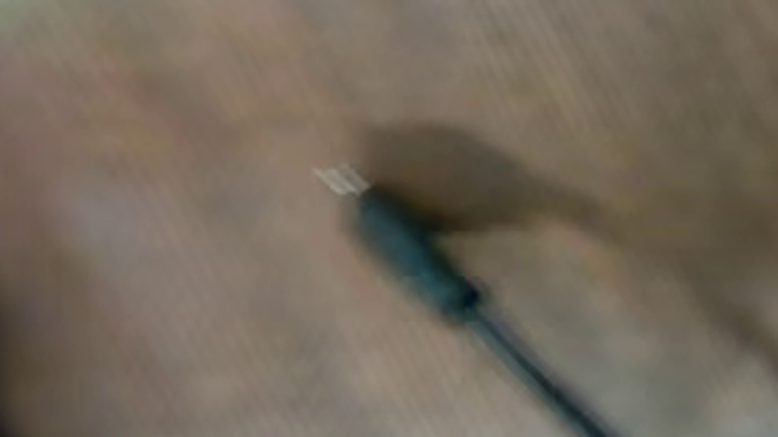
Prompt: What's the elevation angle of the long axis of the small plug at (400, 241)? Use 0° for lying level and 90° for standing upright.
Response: 4°

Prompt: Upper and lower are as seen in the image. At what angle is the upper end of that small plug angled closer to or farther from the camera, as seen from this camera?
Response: Farther by 19°

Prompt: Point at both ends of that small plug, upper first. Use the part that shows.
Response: (329, 161) and (468, 317)

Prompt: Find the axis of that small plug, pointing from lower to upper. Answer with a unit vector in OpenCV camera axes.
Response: [-0.59, -0.73, 0.35]

